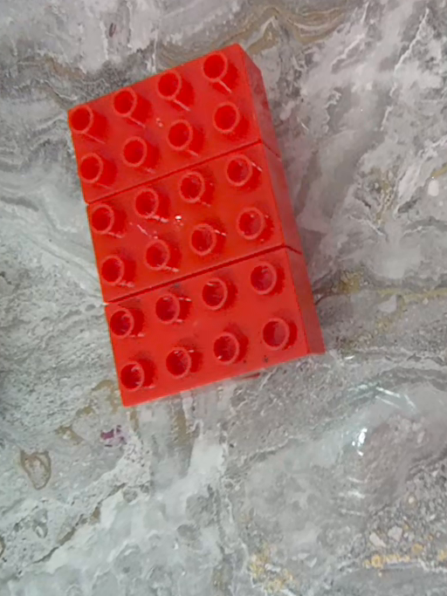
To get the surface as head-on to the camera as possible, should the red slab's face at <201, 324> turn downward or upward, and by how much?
turn it down by 3 degrees
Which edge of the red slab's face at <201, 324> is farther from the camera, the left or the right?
left
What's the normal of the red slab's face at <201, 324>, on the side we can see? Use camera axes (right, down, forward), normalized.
(-0.42, -0.09, -0.90)
